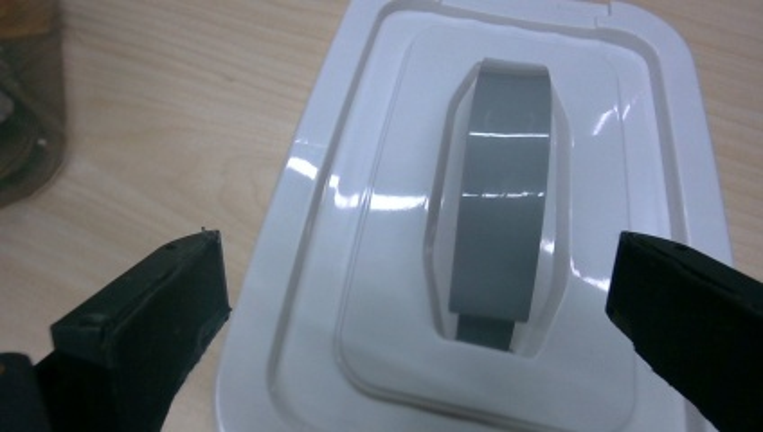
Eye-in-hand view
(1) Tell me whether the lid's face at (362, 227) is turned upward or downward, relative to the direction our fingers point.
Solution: upward
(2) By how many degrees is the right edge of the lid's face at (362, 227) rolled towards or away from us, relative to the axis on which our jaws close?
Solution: 1° away from us
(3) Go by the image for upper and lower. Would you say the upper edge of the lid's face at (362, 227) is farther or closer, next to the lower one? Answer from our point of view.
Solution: farther
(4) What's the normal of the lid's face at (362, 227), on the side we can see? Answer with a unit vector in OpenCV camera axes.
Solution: (0.03, -0.38, -0.92)
